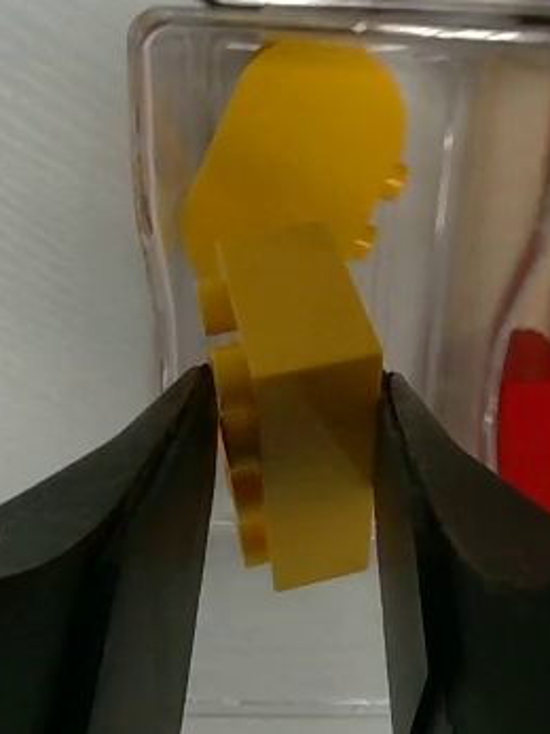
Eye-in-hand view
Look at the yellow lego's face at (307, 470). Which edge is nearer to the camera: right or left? left
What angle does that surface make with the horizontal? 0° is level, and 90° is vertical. 17 deg
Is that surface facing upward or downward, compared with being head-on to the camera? down
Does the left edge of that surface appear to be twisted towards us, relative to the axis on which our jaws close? yes
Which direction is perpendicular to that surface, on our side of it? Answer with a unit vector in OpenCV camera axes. [0.15, 0.67, -0.73]
